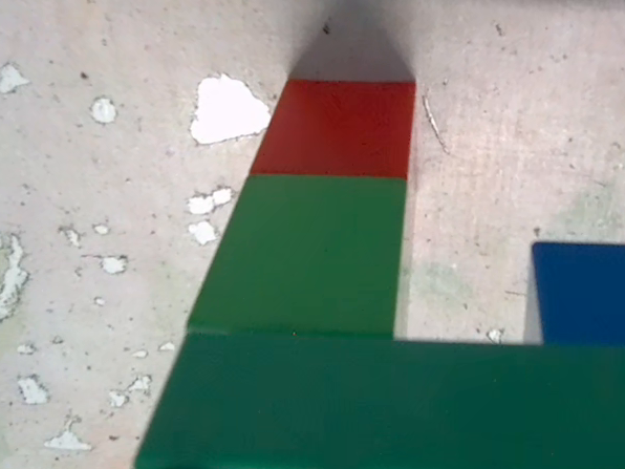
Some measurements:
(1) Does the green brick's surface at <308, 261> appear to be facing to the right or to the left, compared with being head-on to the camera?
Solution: left
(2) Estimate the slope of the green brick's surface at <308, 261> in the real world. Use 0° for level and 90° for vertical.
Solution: 88°
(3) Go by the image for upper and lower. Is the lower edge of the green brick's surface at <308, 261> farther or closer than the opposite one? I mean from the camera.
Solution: closer
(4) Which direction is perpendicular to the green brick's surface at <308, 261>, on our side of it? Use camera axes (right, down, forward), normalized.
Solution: [-0.09, -0.76, -0.64]
